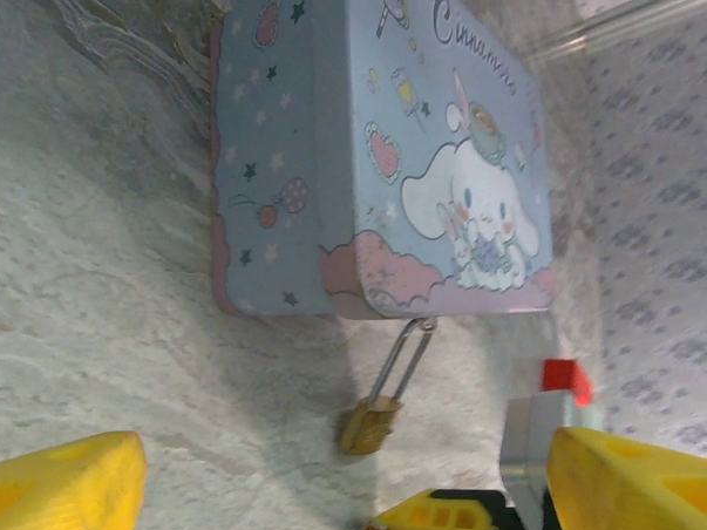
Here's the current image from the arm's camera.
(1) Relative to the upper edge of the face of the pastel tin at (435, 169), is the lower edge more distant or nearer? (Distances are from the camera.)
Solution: nearer
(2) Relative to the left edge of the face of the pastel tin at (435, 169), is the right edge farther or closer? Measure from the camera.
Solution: farther
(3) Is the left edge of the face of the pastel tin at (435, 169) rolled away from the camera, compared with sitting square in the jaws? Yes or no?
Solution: no
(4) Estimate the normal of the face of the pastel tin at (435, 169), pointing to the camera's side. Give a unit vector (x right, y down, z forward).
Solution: (0.77, -0.09, -0.64)
